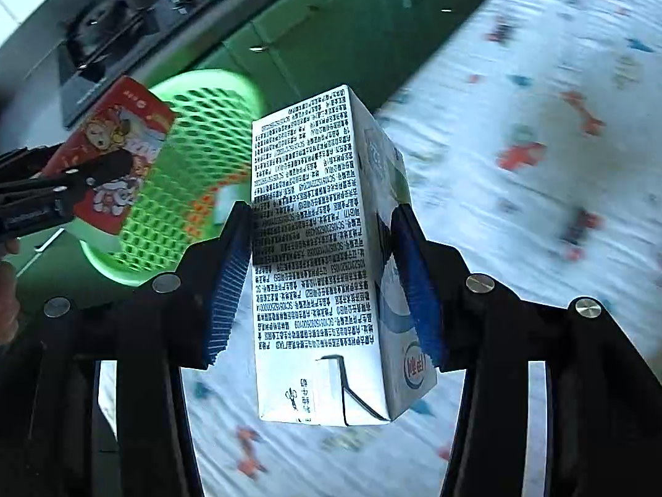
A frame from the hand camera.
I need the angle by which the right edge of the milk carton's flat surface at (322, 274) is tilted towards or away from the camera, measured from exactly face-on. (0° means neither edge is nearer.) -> 29 degrees towards
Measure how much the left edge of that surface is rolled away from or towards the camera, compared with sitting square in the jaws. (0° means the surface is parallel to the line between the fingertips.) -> 30 degrees away
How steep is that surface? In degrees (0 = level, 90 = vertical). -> 11 degrees
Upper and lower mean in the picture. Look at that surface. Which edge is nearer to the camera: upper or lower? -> Lower
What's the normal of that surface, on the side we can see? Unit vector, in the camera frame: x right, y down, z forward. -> [-0.46, -0.18, -0.87]
